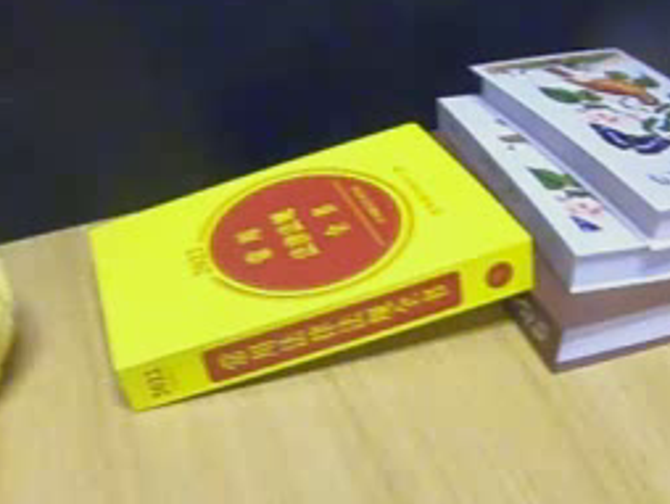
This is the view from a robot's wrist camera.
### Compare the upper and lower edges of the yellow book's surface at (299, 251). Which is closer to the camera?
The lower edge.

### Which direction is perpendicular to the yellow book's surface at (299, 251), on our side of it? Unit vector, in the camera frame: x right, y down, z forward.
[-0.16, -0.78, -0.60]

